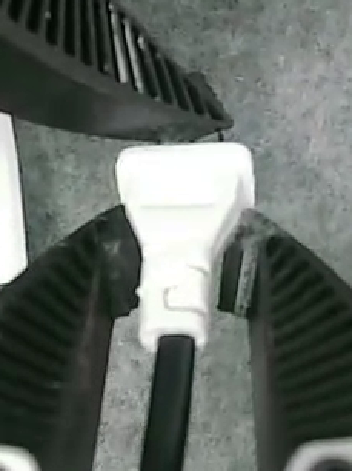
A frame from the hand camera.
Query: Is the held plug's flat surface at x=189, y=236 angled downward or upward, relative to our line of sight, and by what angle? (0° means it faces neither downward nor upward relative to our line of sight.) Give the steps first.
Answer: Normal (right, down, forward): x=-0.06, y=-0.20, z=-0.98
Result: 11° up
